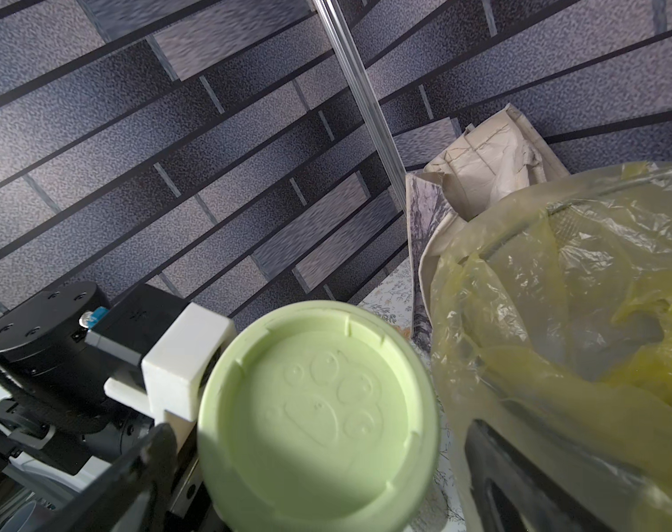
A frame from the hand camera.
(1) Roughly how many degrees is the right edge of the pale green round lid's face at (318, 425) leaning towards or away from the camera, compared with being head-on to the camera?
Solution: 3° towards.
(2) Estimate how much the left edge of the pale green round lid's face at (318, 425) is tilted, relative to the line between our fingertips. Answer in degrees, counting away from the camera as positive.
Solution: 3
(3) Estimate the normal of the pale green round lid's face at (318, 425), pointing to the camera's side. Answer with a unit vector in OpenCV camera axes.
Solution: (0.00, -0.54, -0.84)
